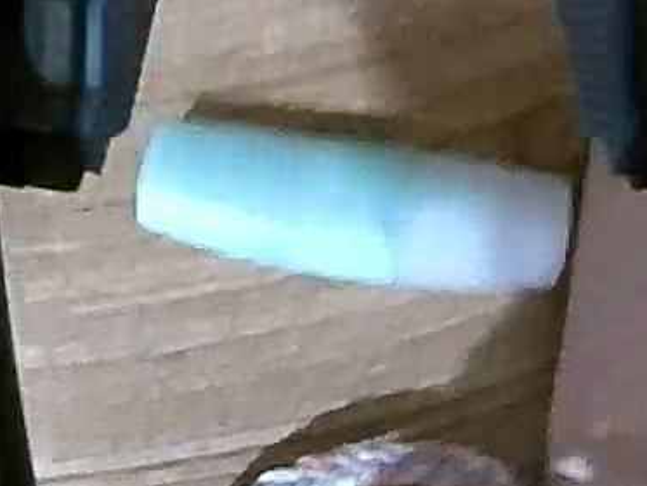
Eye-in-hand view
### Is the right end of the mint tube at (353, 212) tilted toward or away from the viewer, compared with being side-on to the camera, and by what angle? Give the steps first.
Ends: right (571, 241); left (138, 164)
Axis, left to right (right, down, forward): x=0.98, y=0.20, z=0.03
Result: Away by 3 degrees.

